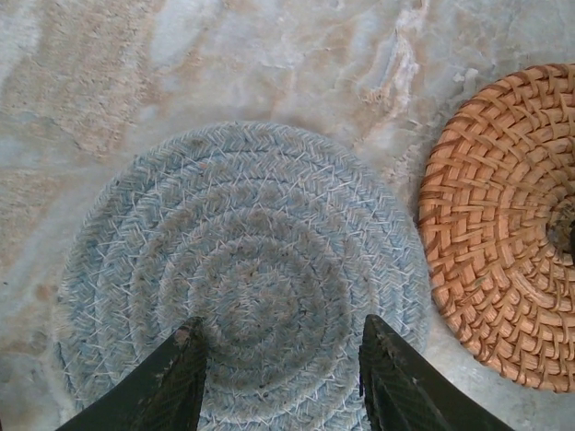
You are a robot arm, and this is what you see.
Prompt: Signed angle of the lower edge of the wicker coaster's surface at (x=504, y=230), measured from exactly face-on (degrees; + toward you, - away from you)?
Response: -3

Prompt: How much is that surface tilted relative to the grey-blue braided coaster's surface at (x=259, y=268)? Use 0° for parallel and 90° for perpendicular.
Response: 0°

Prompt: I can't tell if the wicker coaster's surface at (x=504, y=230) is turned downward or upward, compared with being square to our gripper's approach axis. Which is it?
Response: up

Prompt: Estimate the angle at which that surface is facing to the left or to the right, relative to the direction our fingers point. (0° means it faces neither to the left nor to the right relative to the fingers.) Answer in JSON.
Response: {"direction": "right", "degrees": 11}

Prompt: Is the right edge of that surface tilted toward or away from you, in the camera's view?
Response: away

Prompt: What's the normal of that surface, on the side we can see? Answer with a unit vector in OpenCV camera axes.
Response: [0.18, 0.00, -0.98]

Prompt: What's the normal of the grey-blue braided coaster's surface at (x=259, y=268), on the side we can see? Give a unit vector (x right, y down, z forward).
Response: [0.17, 0.00, -0.98]

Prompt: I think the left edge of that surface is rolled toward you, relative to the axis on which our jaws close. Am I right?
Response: yes

